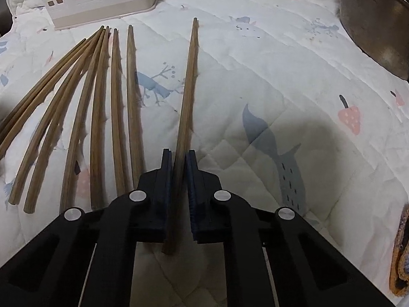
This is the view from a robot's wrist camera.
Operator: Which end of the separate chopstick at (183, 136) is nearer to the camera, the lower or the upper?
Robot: the lower end
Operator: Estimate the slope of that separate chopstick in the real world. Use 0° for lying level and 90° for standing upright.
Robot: 0 degrees
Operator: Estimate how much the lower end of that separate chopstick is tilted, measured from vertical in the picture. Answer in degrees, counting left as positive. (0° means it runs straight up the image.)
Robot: 7
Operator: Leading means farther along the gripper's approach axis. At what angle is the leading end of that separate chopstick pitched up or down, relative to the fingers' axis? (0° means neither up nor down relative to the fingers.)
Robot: up by 35 degrees
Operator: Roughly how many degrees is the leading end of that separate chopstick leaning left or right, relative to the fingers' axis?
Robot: right by 8 degrees
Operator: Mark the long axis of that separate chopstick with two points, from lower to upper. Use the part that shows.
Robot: (168, 254) and (196, 17)
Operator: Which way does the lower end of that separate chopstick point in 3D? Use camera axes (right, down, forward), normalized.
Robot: (-0.05, 0.89, -0.45)
